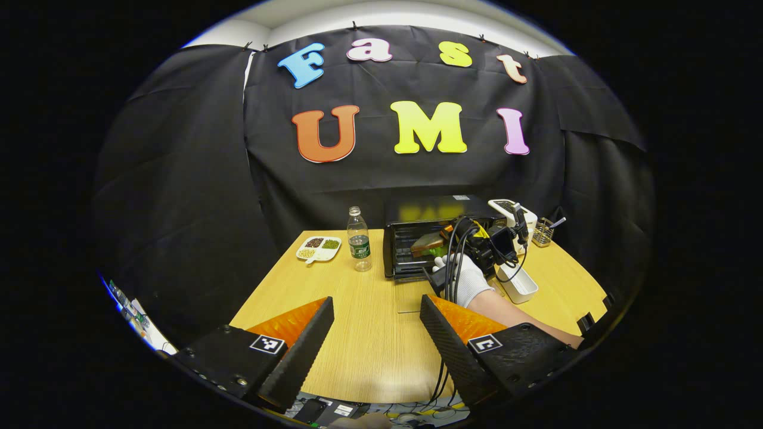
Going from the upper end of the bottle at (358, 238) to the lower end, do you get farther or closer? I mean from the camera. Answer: Farther
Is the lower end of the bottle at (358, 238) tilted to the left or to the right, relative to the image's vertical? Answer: To the right
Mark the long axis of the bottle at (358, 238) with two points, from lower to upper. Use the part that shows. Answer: (363, 271) and (354, 206)
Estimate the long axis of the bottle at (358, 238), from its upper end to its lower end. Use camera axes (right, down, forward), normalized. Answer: (0.09, 0.97, 0.23)
